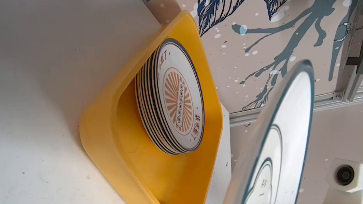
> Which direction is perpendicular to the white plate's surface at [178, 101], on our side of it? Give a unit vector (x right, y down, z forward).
(0.88, -0.20, -0.44)
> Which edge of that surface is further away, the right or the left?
the right edge
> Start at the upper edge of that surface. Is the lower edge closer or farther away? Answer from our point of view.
closer
